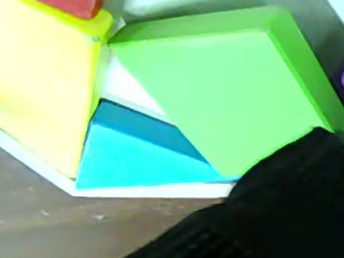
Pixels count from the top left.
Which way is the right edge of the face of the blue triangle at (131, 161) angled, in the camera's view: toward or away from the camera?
toward the camera
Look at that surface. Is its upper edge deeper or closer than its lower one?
closer
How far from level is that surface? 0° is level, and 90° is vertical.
4°
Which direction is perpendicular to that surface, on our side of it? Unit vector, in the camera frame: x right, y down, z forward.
(-0.41, 0.78, -0.48)
